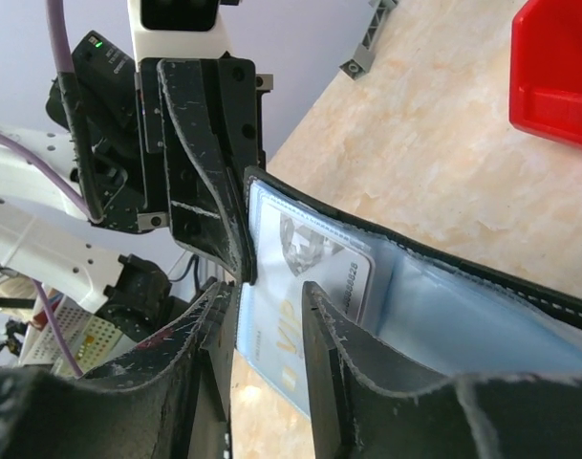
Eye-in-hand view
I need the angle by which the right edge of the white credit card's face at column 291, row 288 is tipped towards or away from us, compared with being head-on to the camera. towards by 47°
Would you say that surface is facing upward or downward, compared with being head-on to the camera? down
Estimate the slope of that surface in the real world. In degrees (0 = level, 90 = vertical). 43°
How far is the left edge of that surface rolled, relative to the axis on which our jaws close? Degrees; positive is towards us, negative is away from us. -46
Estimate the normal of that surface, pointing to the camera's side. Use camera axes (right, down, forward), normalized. (-0.70, 0.21, -0.69)
